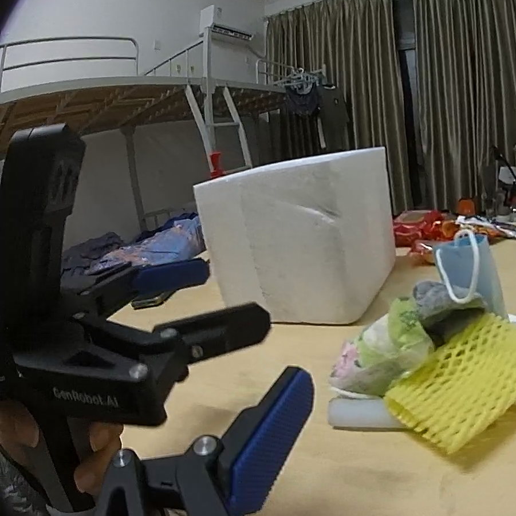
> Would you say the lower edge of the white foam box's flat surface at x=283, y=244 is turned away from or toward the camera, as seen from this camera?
Away from the camera
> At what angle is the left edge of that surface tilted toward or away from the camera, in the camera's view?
31° away from the camera
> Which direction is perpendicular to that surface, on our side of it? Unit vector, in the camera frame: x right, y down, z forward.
(-0.54, 0.36, -0.76)
